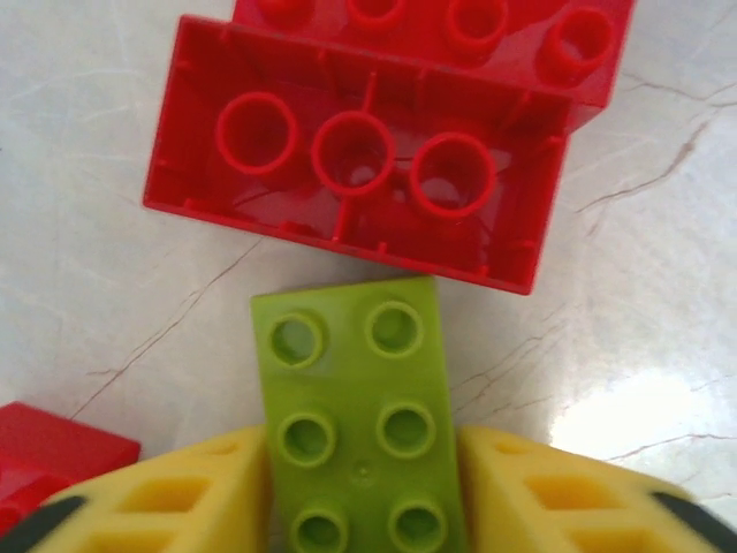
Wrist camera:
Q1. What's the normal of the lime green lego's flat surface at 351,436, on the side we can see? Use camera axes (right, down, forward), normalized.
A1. (-0.06, 0.04, -1.00)

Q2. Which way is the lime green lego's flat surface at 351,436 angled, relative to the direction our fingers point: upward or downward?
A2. Upward

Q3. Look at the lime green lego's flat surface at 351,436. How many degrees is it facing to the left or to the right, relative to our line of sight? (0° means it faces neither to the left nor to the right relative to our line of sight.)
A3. 6° to the left

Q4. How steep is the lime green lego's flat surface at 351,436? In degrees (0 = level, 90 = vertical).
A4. 1°

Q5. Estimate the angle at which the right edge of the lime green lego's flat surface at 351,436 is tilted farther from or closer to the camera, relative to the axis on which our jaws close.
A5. 4° closer to the camera

